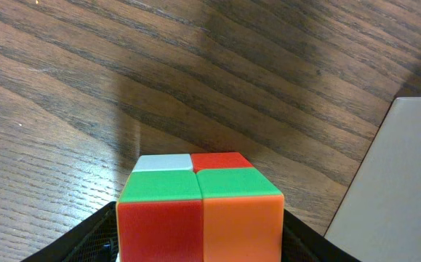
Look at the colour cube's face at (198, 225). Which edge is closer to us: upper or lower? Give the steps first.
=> Normal (right, down, forward): x=0.16, y=0.13, z=-0.98
Result: upper
